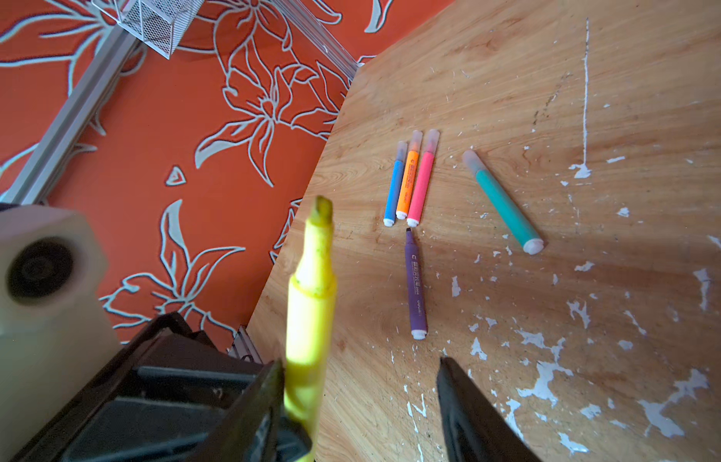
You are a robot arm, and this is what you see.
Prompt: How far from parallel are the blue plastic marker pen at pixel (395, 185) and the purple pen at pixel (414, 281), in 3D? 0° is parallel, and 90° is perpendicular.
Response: 17 deg

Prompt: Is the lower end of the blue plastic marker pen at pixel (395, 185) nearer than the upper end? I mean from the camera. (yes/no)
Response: yes

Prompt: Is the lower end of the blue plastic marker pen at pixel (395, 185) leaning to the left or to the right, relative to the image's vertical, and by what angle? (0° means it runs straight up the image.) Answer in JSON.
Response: {"direction": "left", "degrees": 11}

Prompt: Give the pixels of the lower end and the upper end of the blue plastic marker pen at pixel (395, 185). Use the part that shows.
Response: (387, 226) and (404, 141)

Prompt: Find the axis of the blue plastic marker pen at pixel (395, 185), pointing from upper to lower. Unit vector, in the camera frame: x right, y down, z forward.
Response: [-0.23, 0.90, -0.37]

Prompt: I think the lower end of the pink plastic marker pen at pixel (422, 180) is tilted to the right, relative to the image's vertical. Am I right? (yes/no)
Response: no

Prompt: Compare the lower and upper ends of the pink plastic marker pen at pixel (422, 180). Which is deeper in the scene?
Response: upper

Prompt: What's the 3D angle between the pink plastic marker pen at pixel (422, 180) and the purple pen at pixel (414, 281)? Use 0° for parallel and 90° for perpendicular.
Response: 23 deg

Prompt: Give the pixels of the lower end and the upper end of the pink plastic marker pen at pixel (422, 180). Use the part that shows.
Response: (411, 227) and (435, 129)

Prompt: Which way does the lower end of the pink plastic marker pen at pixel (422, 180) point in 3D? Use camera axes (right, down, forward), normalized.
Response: [-0.30, 0.92, -0.27]

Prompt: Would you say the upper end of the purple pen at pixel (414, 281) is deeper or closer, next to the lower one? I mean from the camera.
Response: deeper

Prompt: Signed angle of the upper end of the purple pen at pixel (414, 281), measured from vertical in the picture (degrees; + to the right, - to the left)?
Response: -5

